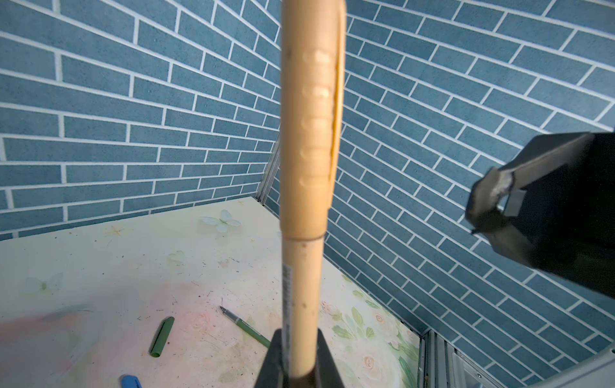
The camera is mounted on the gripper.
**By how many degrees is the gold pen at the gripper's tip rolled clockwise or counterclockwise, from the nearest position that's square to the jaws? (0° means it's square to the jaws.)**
CW by 2°

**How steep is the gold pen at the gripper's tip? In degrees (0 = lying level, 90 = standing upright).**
66°

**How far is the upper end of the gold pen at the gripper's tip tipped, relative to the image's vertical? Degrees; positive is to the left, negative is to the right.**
-3

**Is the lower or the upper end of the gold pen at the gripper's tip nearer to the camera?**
Upper

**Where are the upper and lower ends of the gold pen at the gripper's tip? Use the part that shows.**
(314, 0) and (296, 379)

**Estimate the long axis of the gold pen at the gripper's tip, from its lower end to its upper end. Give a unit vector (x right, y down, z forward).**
(0.05, -0.97, -0.23)

